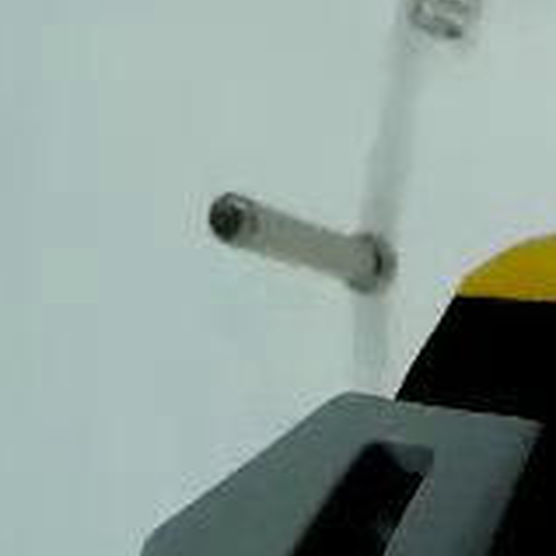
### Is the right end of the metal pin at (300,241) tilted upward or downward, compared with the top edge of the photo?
downward

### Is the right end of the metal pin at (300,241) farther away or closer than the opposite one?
farther away

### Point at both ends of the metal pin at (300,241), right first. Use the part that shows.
(392,269) and (209,209)

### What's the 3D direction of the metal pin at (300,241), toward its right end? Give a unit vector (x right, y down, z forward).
x=0.62, y=0.13, z=0.77

